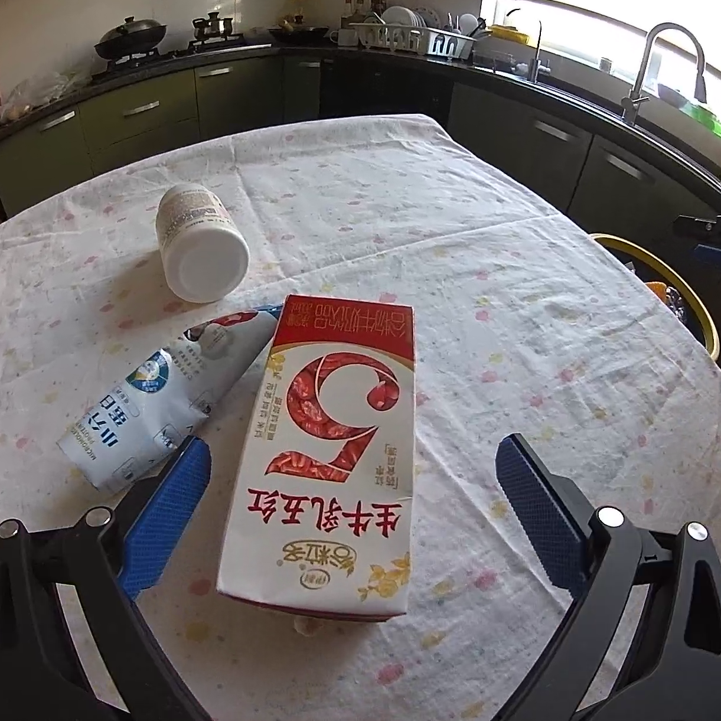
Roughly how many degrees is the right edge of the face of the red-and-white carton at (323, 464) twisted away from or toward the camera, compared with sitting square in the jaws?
3° away
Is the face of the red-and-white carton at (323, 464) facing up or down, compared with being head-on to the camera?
Up
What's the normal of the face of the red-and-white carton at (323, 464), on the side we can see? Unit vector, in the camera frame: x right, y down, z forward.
(0.10, -0.59, -0.80)
